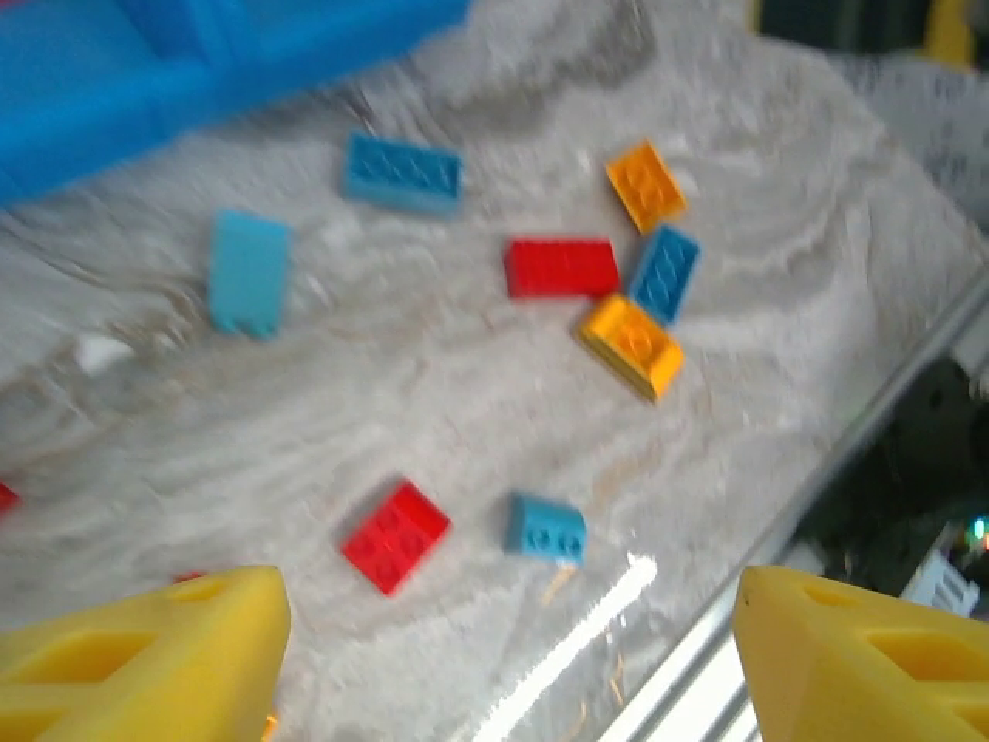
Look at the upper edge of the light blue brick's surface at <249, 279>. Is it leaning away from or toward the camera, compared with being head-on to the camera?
toward
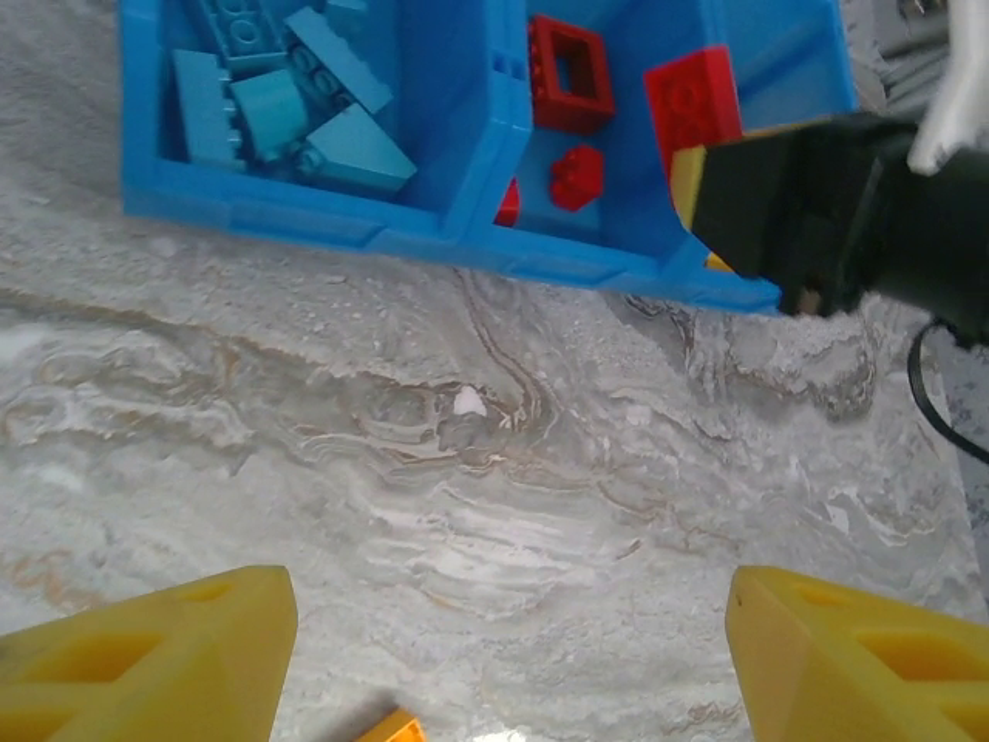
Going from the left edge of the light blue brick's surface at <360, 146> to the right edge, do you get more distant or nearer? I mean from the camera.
more distant
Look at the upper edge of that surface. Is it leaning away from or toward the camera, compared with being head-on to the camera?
away
